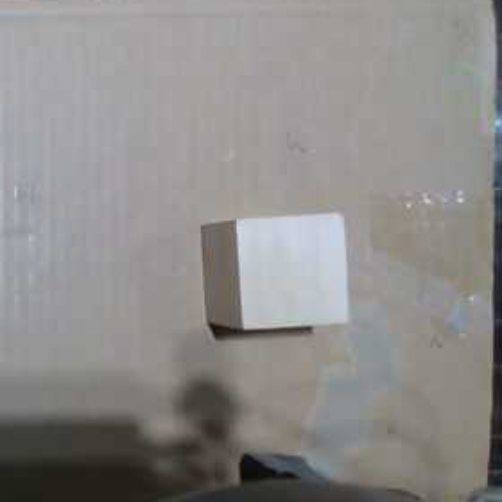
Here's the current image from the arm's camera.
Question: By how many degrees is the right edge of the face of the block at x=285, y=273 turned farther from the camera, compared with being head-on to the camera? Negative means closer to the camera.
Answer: 23

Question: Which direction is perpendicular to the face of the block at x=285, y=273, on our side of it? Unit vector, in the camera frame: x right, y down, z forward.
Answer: (0.35, -0.03, -0.94)

